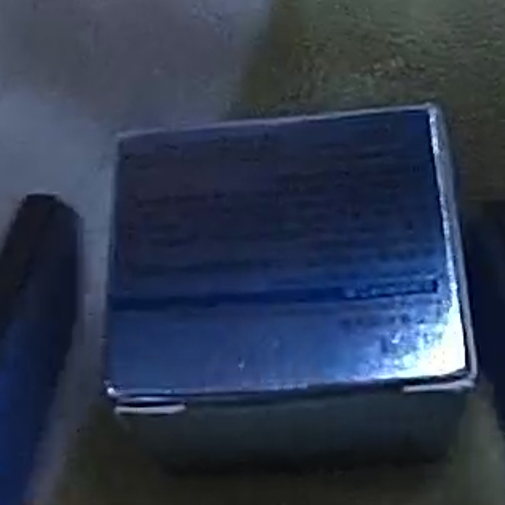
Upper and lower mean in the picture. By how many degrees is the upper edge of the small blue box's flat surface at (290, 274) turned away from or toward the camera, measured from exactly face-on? 20° away
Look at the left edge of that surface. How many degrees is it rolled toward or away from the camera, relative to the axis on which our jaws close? 6° away
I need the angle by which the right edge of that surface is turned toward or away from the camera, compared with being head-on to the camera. 5° toward
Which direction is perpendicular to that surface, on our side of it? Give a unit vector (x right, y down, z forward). [-0.11, -0.36, -0.93]
